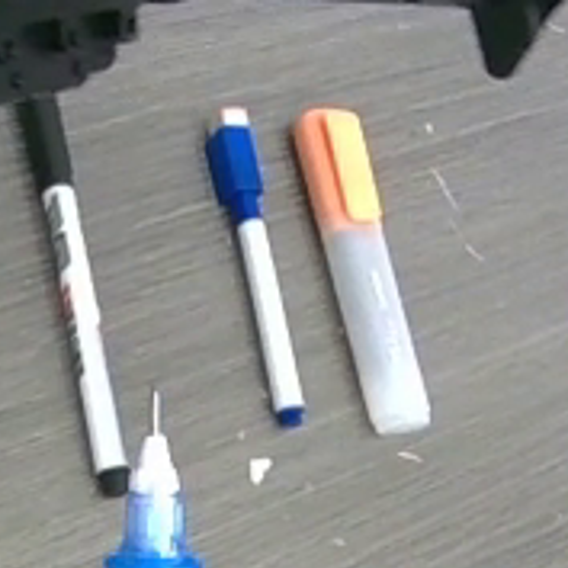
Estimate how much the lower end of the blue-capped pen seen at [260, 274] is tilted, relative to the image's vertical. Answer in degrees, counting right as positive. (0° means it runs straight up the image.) 13
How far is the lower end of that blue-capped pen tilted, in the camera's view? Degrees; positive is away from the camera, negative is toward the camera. -21
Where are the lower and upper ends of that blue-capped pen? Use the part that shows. [295, 425] and [222, 111]
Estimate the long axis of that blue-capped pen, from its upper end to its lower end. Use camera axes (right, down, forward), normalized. [0.24, 0.91, -0.34]
